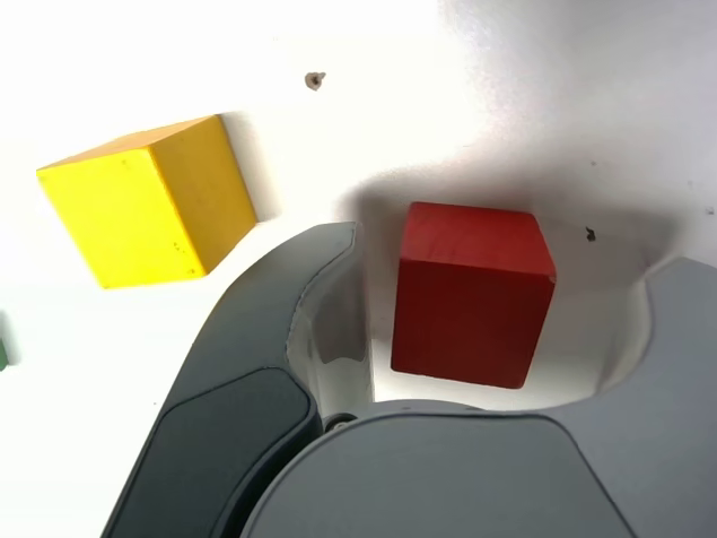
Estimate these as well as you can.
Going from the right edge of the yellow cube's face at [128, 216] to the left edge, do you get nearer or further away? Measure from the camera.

further away

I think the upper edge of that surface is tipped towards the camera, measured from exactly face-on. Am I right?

yes

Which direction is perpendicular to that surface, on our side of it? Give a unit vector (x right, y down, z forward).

x=-0.18, y=0.48, z=-0.86

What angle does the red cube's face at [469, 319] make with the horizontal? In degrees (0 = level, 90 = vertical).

3 degrees

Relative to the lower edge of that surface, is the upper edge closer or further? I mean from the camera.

closer

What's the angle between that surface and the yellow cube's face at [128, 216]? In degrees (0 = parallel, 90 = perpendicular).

2 degrees

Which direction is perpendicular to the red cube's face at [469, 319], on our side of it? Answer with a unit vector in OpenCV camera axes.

x=-0.20, y=0.45, z=-0.87

